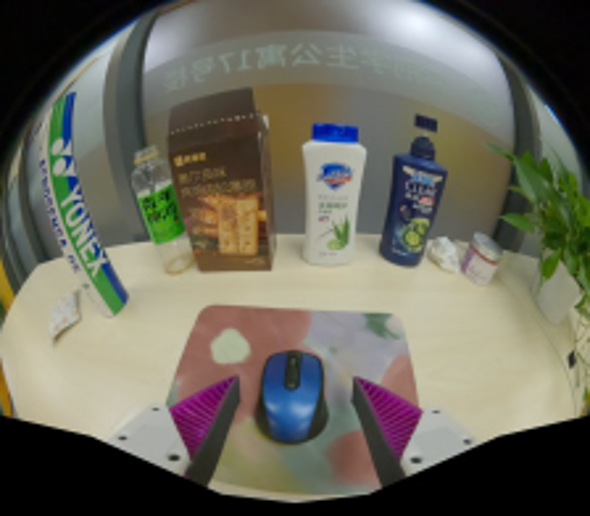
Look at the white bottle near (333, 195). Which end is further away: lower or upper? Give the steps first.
Ends: upper (336, 125); lower (327, 265)
Axis, lower to upper (right, down, forward): x=-0.02, y=-0.82, z=-0.57
Result: the lower end
